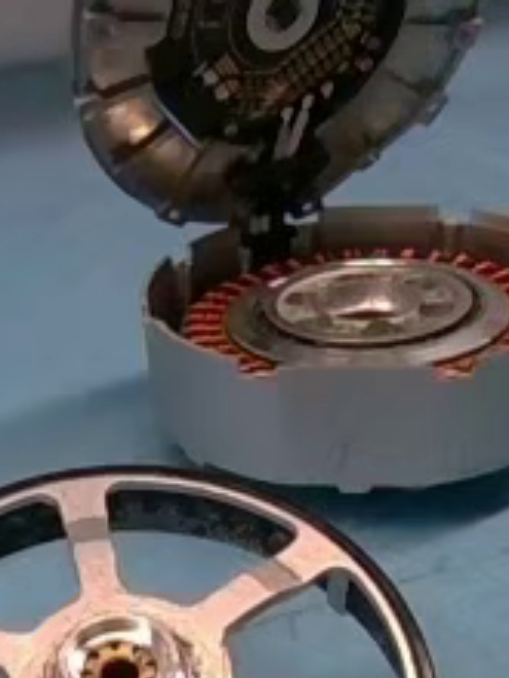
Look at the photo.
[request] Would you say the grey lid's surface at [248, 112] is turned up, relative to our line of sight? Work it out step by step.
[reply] Normal (right, down, forward): (0.37, 0.42, -0.83)
Result: no
